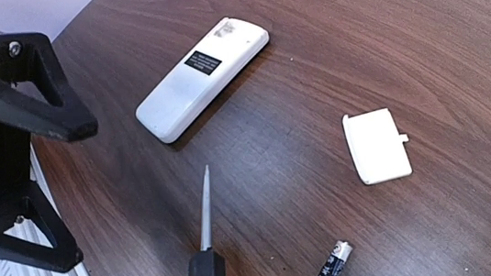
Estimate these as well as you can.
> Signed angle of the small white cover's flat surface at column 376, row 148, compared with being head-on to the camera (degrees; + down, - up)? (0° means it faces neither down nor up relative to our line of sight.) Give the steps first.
Normal (right, down, forward): x=-0.30, y=-0.49, z=-0.82
Result: -28
